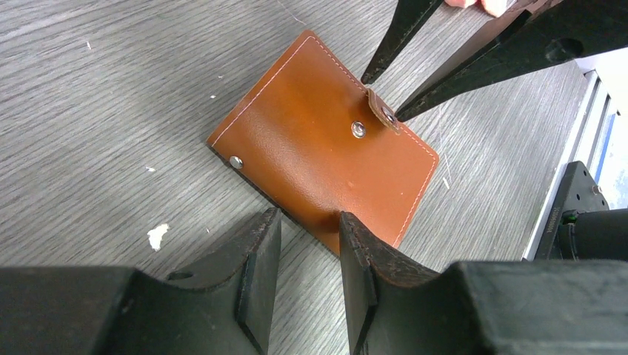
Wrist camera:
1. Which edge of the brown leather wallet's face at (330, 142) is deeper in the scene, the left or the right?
Right
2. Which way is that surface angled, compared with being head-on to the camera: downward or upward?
Up
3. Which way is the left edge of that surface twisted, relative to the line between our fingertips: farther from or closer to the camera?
Closer
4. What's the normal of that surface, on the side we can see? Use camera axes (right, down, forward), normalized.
x=0.43, y=-0.12, z=-0.90
